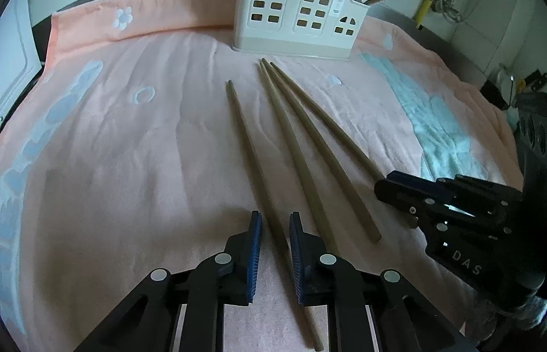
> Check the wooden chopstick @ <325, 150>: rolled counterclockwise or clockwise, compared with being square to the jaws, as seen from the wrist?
CCW.
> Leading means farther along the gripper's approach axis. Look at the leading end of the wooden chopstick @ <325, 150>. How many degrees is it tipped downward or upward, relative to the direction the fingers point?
Up by 42 degrees.
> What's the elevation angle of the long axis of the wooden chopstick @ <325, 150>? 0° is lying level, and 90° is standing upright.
0 degrees.
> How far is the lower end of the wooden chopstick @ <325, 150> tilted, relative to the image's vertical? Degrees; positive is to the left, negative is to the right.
-32
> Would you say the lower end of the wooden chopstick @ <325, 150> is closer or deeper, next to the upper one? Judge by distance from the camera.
Closer.
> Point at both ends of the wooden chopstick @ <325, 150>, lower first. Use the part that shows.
<377, 242> and <265, 63>
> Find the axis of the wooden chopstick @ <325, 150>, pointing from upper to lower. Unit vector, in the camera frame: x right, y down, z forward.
[0.36, 0.81, -0.45]
